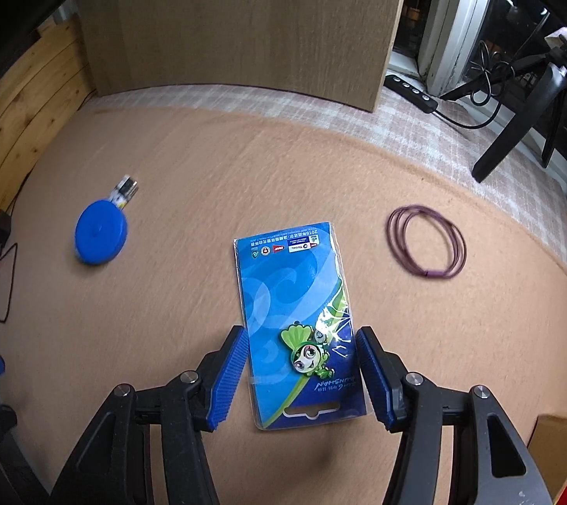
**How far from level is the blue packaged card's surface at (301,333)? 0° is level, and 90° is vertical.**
4°

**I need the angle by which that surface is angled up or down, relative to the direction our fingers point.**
up by 32°

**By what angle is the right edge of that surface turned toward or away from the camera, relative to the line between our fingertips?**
toward by 5°

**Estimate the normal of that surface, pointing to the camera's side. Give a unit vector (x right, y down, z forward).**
x=-0.15, y=-0.36, z=-0.92

